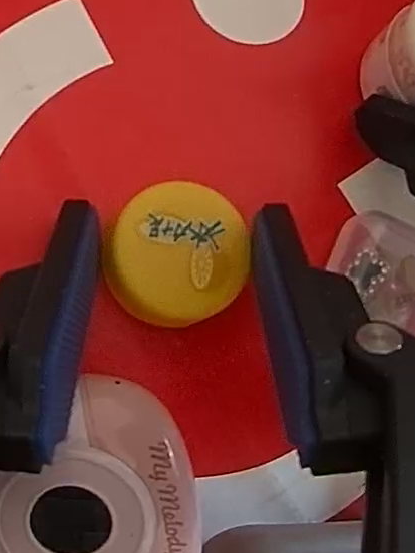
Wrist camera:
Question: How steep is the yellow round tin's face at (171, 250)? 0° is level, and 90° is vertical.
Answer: 6°

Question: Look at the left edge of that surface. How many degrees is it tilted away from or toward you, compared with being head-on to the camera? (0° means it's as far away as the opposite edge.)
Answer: 9° toward

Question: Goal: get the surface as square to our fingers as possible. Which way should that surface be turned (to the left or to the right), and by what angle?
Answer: turn it 11° left

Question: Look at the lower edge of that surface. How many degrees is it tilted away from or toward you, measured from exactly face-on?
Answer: 9° toward

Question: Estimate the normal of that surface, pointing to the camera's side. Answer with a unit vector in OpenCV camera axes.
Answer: [0.21, -0.11, -0.97]

